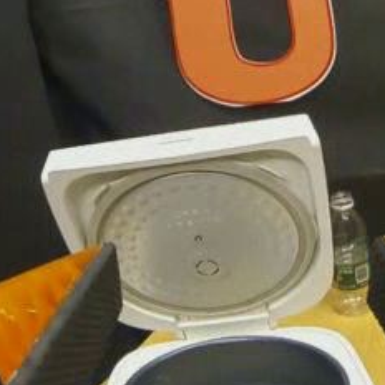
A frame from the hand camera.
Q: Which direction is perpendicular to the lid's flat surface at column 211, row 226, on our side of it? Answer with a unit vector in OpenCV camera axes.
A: (-0.04, 0.62, -0.78)
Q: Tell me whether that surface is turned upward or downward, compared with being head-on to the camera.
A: down
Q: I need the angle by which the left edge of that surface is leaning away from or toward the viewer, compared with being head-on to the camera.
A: 1 degree away
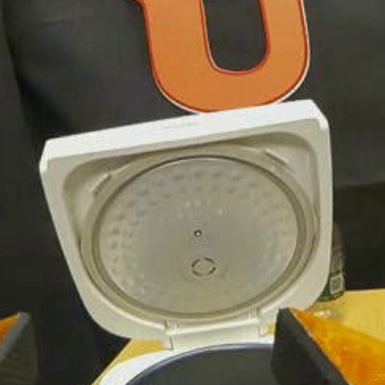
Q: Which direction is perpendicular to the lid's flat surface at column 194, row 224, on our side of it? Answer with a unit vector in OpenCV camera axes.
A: (0.03, 0.56, -0.83)
